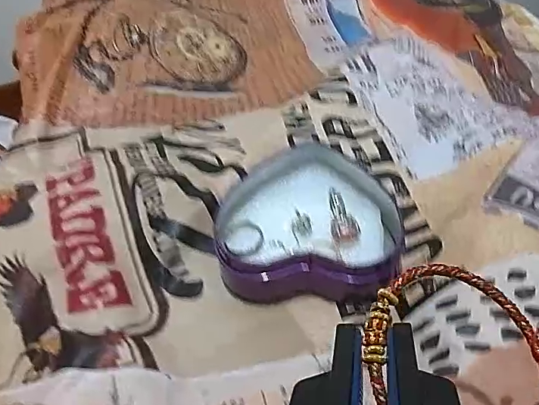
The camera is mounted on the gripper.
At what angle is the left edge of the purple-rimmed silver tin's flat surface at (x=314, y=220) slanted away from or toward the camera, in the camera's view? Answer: 5° away
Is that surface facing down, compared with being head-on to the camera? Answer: No
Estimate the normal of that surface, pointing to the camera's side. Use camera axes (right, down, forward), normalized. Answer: (-0.13, -0.69, -0.71)
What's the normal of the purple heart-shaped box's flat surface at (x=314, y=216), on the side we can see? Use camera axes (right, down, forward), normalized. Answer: (-0.13, -0.69, -0.72)
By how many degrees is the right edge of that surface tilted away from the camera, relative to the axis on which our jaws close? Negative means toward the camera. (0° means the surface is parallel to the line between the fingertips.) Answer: 2
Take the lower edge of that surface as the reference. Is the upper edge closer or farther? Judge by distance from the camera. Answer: Farther
